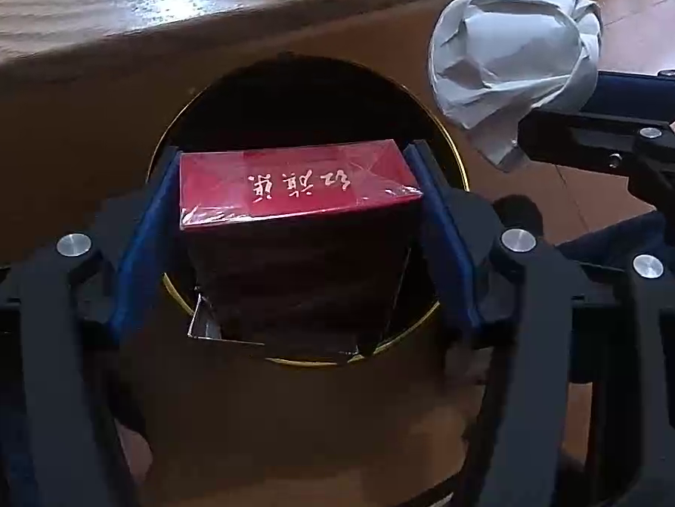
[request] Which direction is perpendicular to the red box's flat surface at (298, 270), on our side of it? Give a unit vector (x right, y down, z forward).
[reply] [0.21, 0.81, -0.55]
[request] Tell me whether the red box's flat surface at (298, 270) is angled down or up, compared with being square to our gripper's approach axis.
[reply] Down
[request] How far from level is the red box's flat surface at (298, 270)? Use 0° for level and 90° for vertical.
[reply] 63 degrees
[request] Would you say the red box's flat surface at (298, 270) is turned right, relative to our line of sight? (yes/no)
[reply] Yes
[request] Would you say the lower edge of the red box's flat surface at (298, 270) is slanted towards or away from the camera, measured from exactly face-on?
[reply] Away
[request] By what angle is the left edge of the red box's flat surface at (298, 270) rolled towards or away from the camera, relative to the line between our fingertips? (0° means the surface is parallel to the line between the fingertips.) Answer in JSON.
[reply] {"direction": "towards", "degrees": 7}
